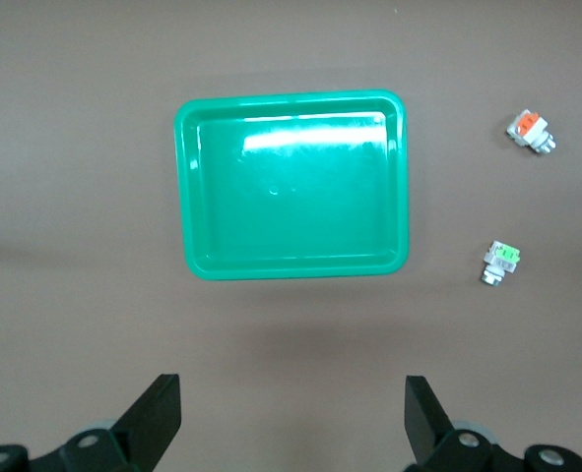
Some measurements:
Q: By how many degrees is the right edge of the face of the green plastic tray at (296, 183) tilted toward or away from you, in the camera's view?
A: toward me by 5 deg
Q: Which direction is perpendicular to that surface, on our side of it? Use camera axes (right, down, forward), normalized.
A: (-0.11, 0.10, -0.99)
